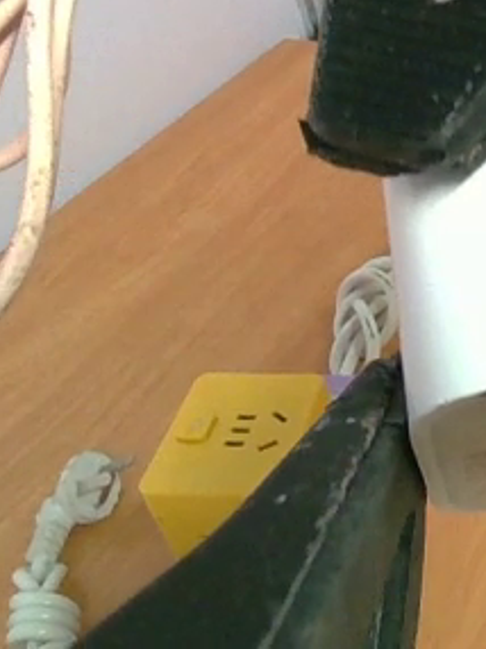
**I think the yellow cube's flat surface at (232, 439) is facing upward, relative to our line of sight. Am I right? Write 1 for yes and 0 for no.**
1

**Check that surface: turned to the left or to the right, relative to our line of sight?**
To the left.

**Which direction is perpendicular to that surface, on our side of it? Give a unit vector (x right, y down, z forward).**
x=-0.29, y=-0.71, z=-0.64

